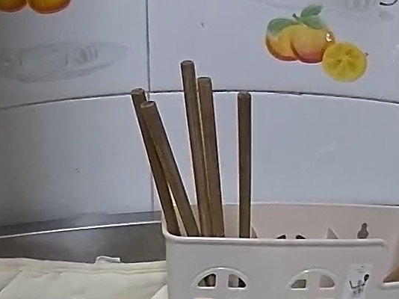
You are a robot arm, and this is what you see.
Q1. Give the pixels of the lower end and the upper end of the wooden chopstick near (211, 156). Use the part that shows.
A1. (217, 236) and (203, 76)

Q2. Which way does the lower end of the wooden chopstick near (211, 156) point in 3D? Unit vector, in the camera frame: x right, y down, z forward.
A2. x=0.09, y=0.93, z=0.36

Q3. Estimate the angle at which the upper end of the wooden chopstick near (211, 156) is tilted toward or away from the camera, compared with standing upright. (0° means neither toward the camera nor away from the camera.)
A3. toward by 9°

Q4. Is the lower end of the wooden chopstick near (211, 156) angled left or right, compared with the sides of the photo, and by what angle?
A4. right by 5°

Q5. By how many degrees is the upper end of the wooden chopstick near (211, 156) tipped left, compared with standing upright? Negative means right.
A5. 5

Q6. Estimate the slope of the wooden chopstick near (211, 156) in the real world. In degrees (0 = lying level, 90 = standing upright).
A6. 80°

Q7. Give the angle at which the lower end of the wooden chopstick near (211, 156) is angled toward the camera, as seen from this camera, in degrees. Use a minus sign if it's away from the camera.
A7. -23

